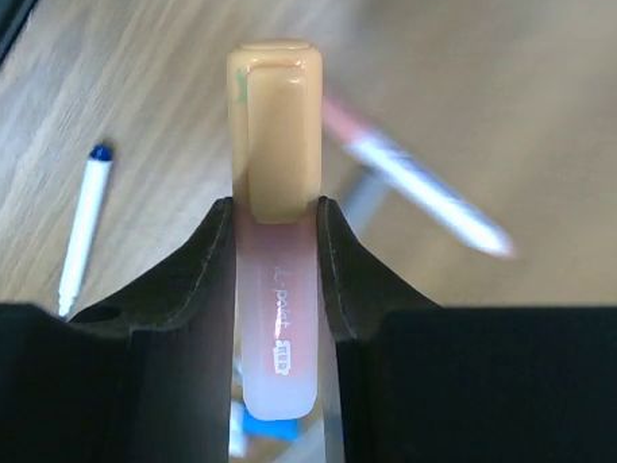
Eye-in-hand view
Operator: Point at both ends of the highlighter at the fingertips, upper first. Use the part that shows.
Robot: (x=274, y=41) and (x=279, y=419)
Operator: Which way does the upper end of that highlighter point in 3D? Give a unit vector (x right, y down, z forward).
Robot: (0.01, -0.90, -0.45)
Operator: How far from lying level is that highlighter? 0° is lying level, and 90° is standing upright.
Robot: 1 degree
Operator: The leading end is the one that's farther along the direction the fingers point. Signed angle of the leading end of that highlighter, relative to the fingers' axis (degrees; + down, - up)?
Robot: -57
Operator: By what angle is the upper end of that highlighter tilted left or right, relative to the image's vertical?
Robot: 1 degree left
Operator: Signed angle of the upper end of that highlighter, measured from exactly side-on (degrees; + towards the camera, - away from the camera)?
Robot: 29
